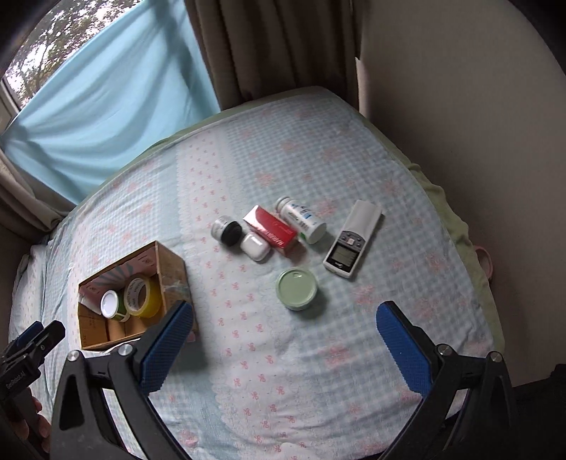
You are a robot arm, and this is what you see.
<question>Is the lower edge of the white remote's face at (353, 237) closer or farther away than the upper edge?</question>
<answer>closer</answer>
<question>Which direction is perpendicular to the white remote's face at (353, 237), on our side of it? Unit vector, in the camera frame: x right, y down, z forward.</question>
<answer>[-0.17, -0.50, -0.85]</answer>
